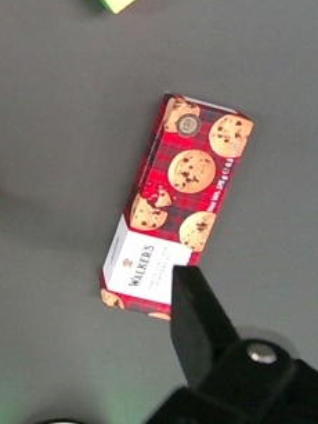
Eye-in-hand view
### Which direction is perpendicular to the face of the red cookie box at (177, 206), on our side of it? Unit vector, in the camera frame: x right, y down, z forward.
(0.20, 0.44, -0.87)

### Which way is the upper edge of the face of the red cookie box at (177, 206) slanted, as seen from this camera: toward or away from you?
Toward.

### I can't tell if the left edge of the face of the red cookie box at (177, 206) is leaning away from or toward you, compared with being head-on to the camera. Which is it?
Toward.

